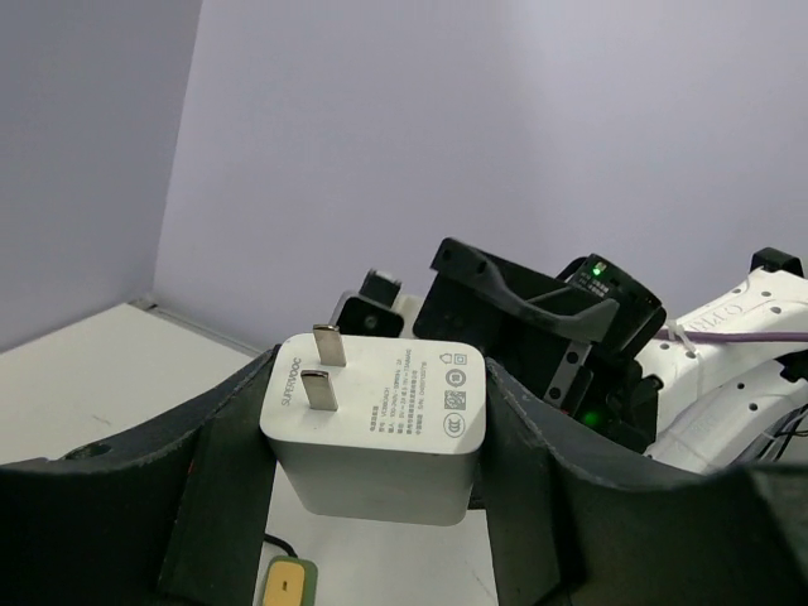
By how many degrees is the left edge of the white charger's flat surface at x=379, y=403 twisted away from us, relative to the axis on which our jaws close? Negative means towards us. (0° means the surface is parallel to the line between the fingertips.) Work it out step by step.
Normal (right, down, forward): x=-0.04, y=-0.66, z=-0.75
Line between the fingertips: x=1.00, y=0.01, z=0.00
Result: 2

